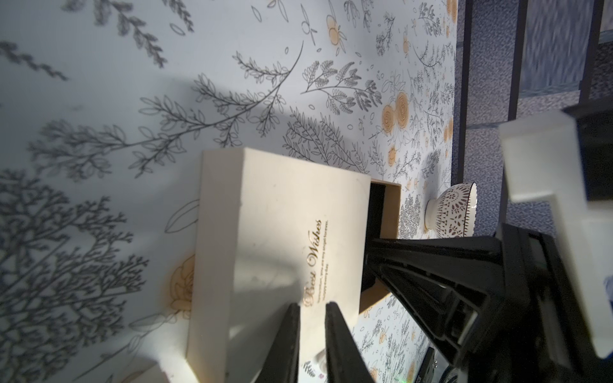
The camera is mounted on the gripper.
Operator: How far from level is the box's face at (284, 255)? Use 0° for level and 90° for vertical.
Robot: 1°.
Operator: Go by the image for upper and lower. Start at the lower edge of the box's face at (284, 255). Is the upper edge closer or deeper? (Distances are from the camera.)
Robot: Closer.
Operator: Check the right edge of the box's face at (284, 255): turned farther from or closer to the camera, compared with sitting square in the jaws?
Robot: Farther.
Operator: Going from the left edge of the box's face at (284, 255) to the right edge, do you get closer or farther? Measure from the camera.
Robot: Farther.
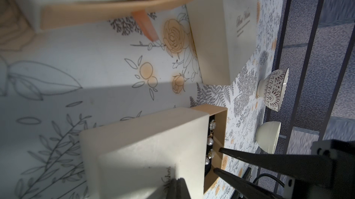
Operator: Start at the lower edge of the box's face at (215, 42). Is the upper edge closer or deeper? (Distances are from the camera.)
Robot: Closer.
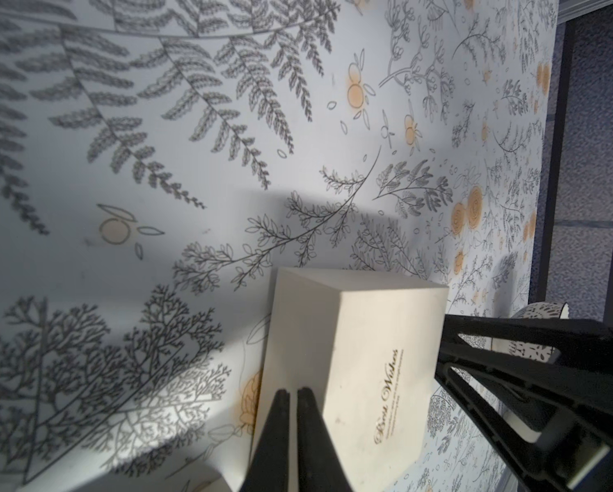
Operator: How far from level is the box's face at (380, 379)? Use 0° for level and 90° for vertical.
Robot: 3°.
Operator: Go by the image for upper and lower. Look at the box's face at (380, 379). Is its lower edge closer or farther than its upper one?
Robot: Farther.
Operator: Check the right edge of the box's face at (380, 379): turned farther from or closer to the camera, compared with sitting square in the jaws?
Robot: Farther.
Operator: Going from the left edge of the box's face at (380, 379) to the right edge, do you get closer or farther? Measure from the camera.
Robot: Farther.
